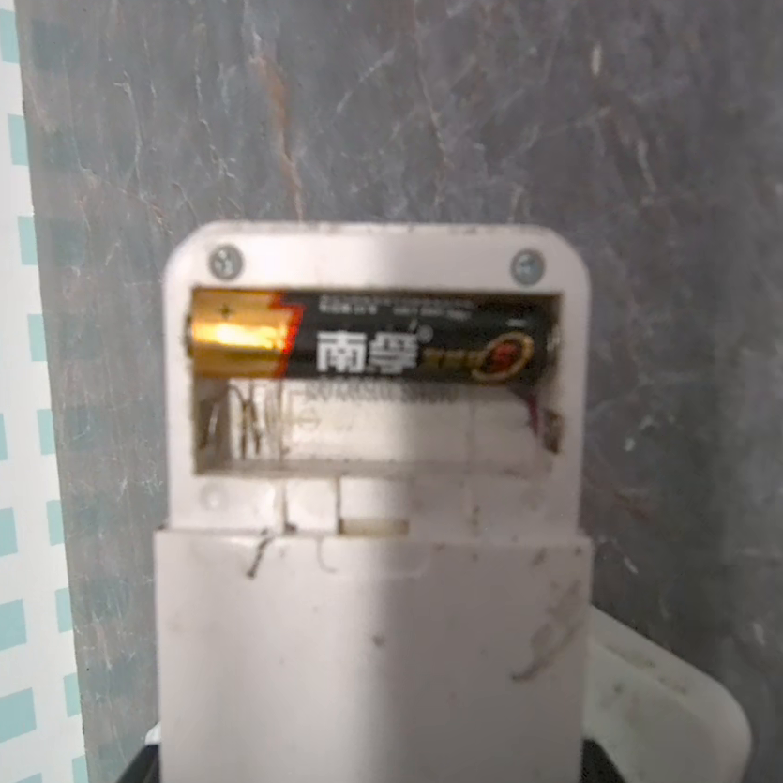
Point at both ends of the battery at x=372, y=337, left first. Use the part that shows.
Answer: x=188, y=332 and x=557, y=342
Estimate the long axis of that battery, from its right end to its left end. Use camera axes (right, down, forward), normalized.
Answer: [-1.00, -0.03, -0.06]
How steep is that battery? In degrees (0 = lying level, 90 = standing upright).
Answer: 51 deg
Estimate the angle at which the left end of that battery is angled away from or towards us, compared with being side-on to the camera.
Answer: 2 deg towards us
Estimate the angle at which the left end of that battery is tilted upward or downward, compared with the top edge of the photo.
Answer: 2 deg upward
